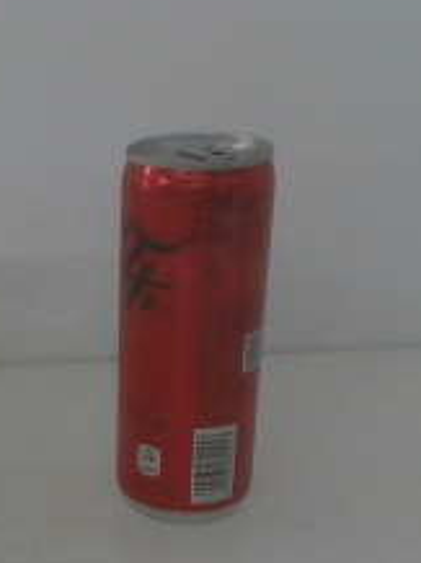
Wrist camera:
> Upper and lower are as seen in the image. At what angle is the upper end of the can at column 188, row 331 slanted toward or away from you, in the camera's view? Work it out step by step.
Ends: upper column 189, row 134; lower column 186, row 520
Axis, lower to upper (right, down, forward): [0.00, -0.90, -0.43]
Result: 29 degrees toward
